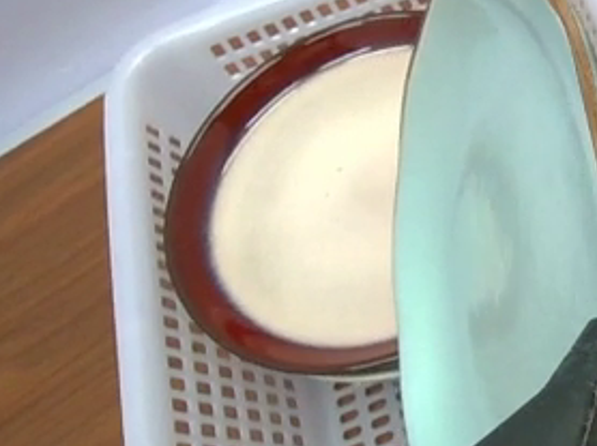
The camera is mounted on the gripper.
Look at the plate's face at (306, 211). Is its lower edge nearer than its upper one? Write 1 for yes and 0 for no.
1
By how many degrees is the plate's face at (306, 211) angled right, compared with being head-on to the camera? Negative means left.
-31
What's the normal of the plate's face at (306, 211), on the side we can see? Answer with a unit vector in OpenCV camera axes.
(-0.47, -0.43, -0.77)
